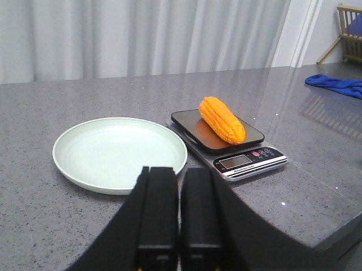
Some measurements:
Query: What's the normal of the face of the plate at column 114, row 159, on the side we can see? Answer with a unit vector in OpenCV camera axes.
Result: [0.15, -0.86, -0.49]
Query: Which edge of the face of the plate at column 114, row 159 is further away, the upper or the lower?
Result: upper
